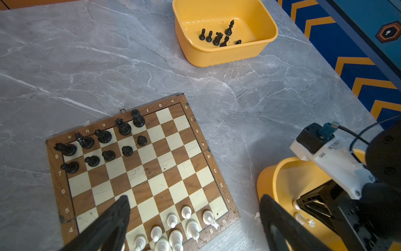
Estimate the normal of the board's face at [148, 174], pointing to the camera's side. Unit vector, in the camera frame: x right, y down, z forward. (0.22, -0.32, -0.92)
